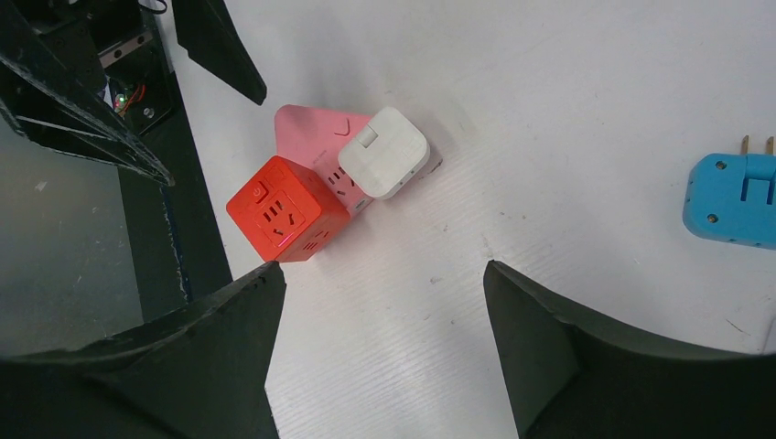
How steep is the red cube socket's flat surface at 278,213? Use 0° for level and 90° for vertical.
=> 11°.
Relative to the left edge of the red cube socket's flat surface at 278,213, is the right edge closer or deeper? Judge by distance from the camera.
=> Closer.
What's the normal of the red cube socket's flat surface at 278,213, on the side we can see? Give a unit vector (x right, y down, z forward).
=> [-0.25, -0.09, -0.96]
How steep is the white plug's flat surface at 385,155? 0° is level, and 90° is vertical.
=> 5°.
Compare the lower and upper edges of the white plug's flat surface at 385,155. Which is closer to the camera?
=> Lower.
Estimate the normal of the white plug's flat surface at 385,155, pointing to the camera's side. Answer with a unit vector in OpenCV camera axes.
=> [-0.33, -0.15, -0.93]
